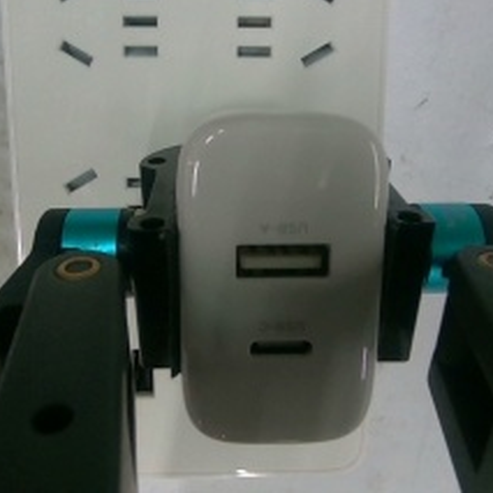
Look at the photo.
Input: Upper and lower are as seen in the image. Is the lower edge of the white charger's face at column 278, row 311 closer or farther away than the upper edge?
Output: farther away
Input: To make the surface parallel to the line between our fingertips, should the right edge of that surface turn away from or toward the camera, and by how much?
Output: turn it away from the camera by 1 deg
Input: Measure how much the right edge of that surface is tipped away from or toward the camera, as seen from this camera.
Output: away from the camera by 6 deg
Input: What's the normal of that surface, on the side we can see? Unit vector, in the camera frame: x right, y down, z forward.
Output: [0.03, 0.23, -0.97]
